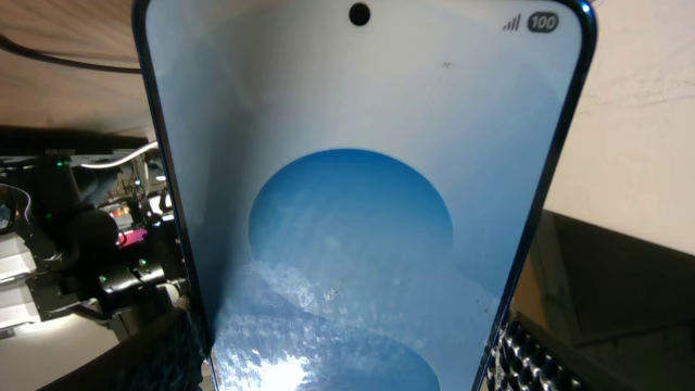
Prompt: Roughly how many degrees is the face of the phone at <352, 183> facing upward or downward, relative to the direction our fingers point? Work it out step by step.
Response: Normal (right, down, forward): (-0.10, 0.45, -0.89)
Fingers: (0.01, -0.44, 0.90)
Result: Down by 1°.

